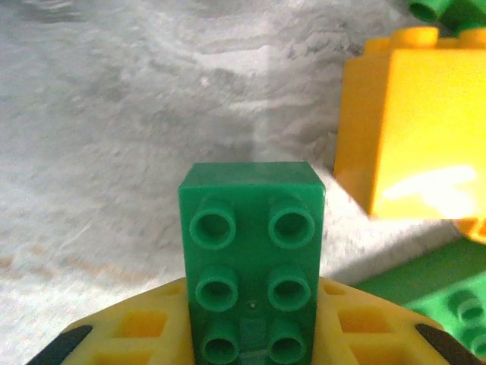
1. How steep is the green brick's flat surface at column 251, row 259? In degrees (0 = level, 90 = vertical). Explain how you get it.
Normal (right, down, forward): (0.02, 0.25, -0.97)
Up: (0.00, 0.32, -0.95)
Result: 4 degrees
